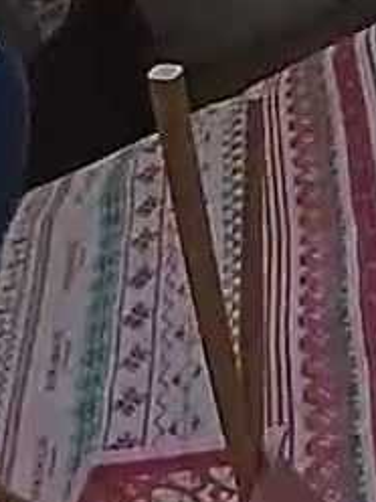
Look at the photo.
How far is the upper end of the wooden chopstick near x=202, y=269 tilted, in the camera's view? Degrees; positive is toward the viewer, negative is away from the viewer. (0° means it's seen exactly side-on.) 38
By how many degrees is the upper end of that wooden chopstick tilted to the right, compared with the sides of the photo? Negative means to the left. -12
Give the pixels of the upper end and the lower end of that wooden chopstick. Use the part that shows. x=163, y=65 and x=245, y=470
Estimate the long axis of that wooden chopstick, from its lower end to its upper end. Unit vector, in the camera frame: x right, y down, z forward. (-0.15, -0.80, -0.59)
